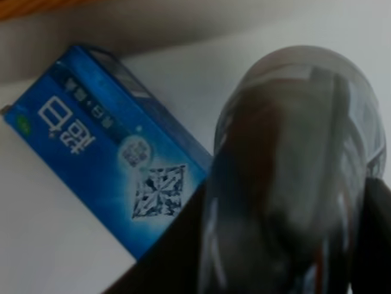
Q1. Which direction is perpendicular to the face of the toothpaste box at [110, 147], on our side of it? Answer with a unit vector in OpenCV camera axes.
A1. x=-0.24, y=0.06, z=-0.97

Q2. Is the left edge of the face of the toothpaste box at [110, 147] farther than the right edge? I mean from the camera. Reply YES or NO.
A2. YES

